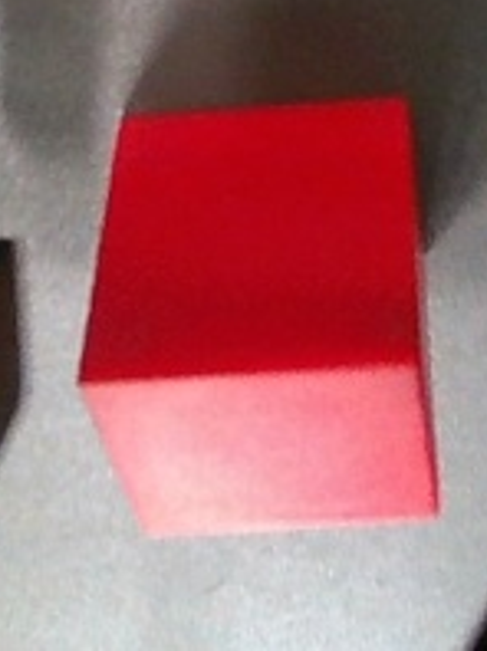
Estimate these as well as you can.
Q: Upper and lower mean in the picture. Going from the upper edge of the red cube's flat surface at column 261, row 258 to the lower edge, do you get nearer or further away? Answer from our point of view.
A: Nearer
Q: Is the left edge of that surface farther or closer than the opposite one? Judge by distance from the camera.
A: Farther
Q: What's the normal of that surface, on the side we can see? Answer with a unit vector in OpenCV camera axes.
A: [-0.16, -0.54, -0.82]
